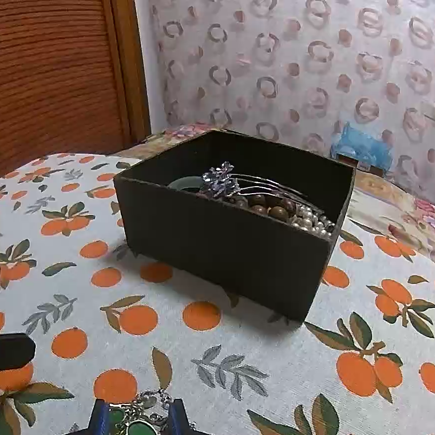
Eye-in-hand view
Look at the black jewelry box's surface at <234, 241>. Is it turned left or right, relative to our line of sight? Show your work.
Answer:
Normal (right, down, forward): x=-0.47, y=0.46, z=-0.75
Result: Left
